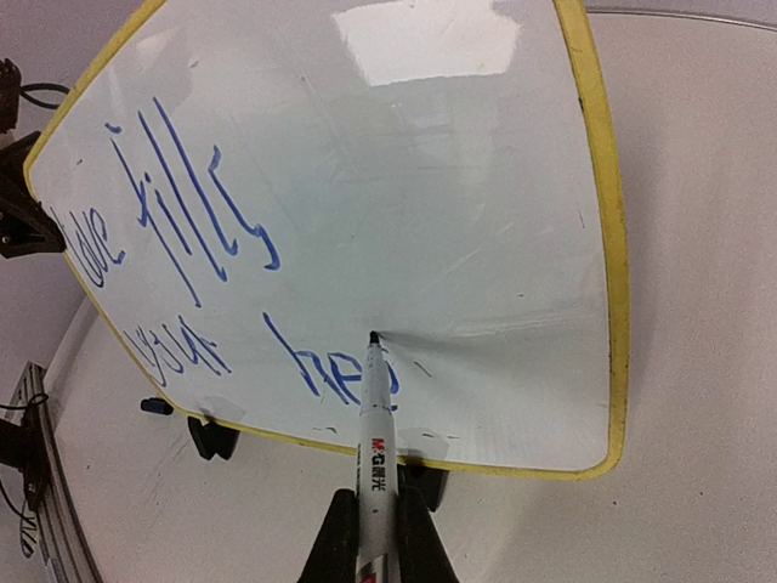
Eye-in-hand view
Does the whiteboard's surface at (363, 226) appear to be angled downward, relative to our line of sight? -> Yes
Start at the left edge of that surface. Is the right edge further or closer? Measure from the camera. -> Closer
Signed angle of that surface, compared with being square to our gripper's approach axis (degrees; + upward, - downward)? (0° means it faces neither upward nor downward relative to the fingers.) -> -12
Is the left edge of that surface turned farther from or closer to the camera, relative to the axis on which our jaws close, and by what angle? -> 24 degrees farther
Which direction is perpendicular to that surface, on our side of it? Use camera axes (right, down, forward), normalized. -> (-0.38, 0.57, -0.73)
